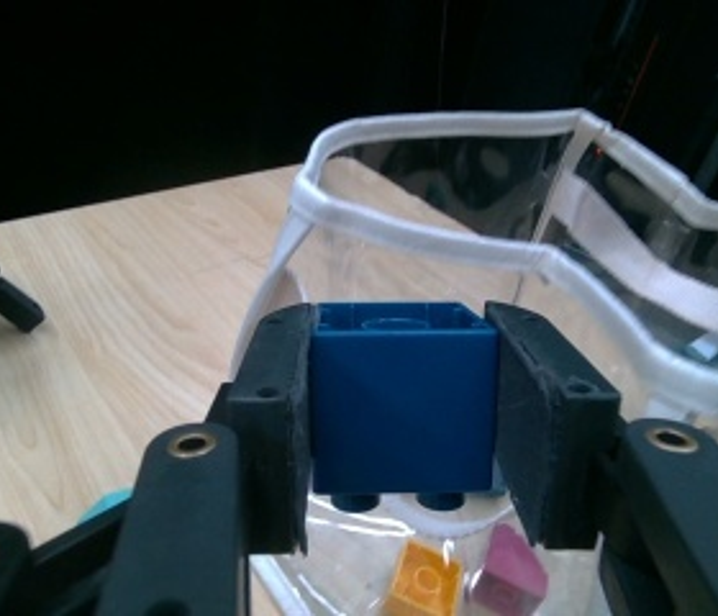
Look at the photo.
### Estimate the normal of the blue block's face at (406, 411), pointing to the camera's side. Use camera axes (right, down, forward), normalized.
[0.01, 0.15, -0.99]

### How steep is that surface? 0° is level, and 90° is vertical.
62°

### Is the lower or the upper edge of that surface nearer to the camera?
upper

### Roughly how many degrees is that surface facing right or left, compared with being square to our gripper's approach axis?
0°

